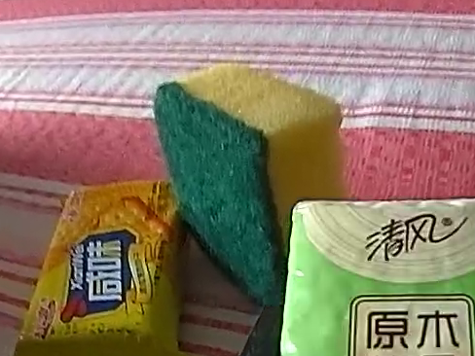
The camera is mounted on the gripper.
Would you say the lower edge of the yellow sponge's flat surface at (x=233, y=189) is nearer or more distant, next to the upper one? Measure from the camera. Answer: More distant.
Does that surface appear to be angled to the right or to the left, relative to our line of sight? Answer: Left.
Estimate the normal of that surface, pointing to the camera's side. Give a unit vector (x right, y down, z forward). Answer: x=-0.75, y=0.47, z=-0.47
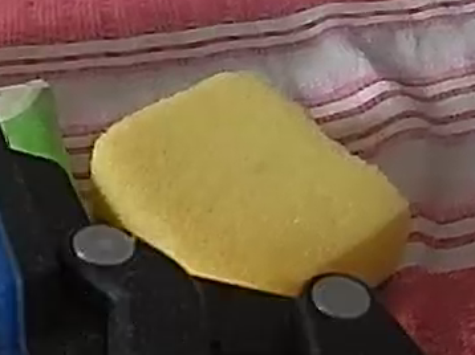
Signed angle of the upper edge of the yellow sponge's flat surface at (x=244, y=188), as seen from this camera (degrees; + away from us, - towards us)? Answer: 44
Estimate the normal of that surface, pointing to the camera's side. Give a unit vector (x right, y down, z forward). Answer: x=0.04, y=-0.71, z=-0.71
